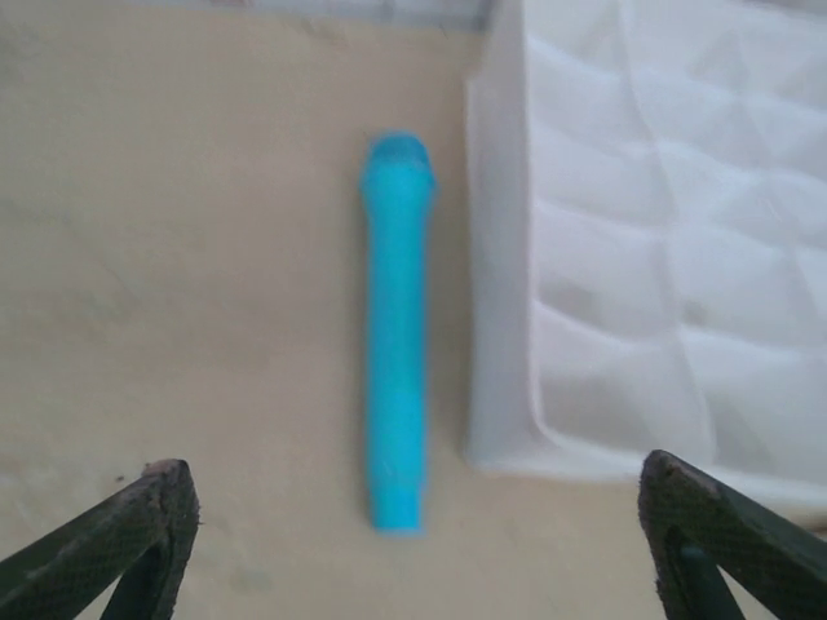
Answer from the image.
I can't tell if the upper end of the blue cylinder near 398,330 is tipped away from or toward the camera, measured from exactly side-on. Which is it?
away from the camera

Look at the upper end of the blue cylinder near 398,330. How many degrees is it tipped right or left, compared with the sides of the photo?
0 degrees

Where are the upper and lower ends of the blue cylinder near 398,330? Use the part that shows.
399,133 and 397,534

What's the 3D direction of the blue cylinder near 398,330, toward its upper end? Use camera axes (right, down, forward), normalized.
x=0.00, y=-0.94, z=0.33

